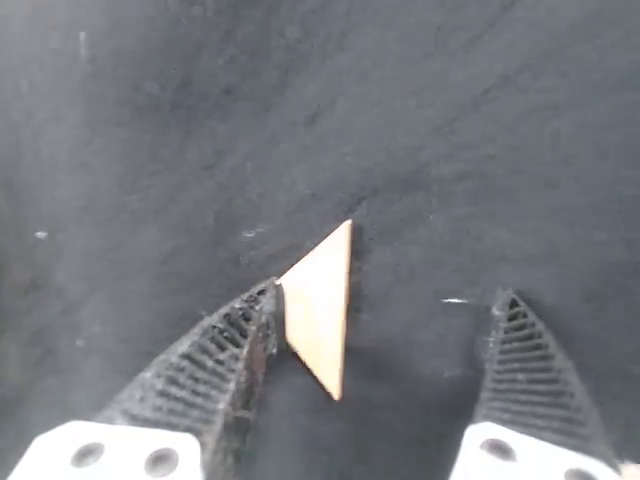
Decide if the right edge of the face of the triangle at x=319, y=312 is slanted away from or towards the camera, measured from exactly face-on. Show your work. Normal (right, down, forward): x=-0.15, y=0.01, z=-0.99
Result: towards the camera
